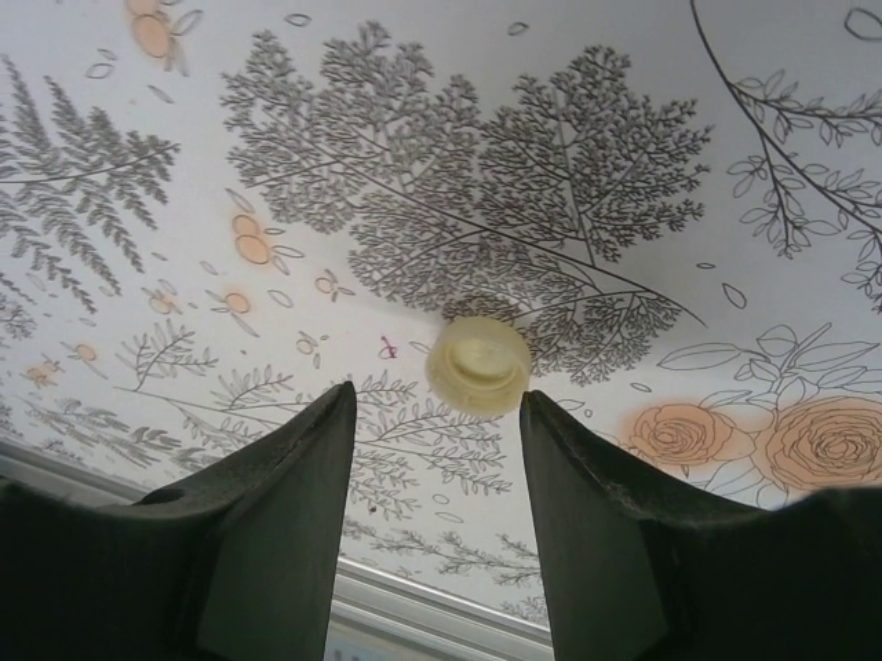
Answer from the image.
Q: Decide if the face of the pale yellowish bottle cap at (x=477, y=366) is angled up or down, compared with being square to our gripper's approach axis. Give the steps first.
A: Normal (right, down, forward): x=-0.16, y=0.17, z=-0.97
Fingers: x=0.01, y=-0.77, z=0.64
Result: Up.
